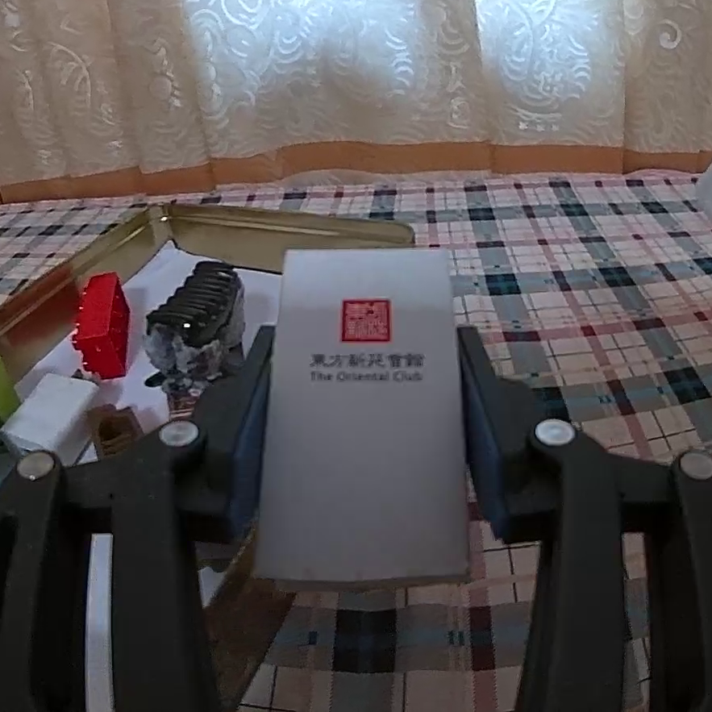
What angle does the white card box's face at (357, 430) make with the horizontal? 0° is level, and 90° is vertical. 27°
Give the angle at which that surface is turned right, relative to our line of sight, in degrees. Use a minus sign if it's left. -1
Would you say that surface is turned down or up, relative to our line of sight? up
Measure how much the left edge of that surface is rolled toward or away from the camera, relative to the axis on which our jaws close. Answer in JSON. {"direction": "away", "degrees": 1}
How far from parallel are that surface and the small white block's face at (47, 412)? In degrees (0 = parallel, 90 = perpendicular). 30°
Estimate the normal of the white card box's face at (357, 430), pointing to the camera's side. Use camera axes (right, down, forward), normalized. x=-0.02, y=-0.37, z=-0.93
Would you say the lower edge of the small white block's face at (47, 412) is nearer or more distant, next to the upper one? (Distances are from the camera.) nearer
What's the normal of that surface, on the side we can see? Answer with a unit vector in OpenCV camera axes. x=0.00, y=-0.79, z=-0.62
